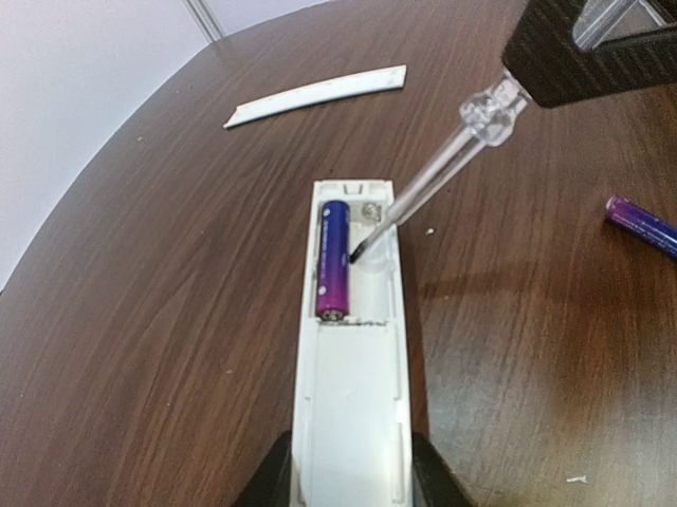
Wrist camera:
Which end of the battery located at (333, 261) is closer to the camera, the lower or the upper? the lower end
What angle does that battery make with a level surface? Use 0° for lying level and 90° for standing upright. 1°
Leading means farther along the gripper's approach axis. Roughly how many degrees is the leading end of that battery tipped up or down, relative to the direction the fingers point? up by 30°
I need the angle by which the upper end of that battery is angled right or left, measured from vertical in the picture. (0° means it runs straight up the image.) right by 4°
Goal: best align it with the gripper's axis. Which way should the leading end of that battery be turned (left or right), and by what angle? turn it left by 2°
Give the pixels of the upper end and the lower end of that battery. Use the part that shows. (338, 201) and (330, 320)
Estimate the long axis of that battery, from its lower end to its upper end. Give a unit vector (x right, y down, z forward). x=0.05, y=-0.79, z=0.61
